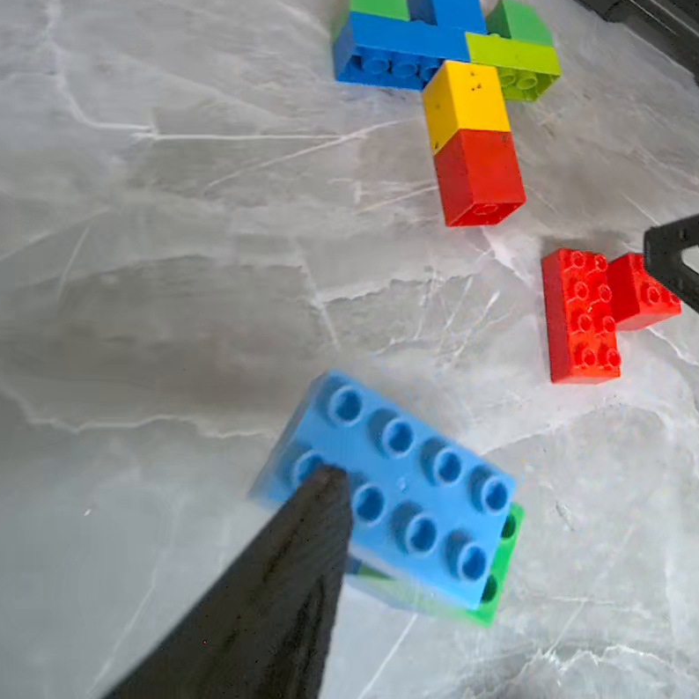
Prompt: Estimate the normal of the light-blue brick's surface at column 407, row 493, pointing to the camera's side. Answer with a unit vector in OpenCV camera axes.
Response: [0.30, -0.23, -0.93]

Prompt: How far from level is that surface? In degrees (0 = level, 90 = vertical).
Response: 2 deg.

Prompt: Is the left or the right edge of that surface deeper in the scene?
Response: Right.

